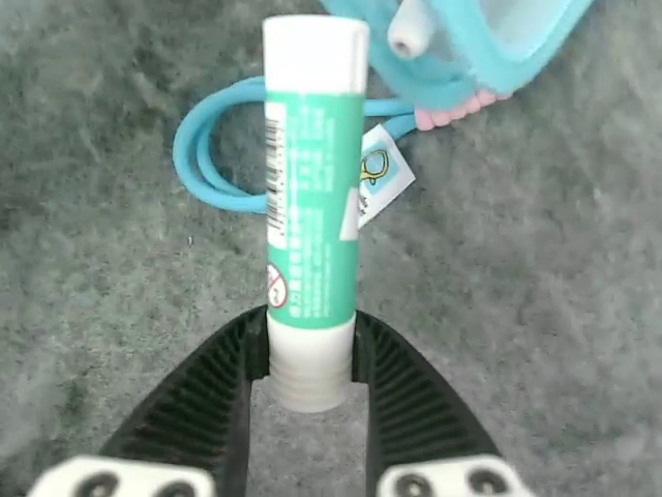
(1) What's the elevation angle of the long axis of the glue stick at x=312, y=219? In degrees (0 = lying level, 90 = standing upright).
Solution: 14 degrees.
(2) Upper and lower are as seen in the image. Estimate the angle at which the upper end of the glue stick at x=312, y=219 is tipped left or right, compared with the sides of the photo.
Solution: 1 degree right.
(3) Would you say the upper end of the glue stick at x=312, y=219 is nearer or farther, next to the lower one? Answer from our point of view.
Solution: Nearer.
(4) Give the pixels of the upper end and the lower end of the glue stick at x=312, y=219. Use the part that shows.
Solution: x=316, y=15 and x=308, y=411
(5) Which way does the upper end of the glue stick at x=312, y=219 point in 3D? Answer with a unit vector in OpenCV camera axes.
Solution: [0.04, -0.91, -0.41]
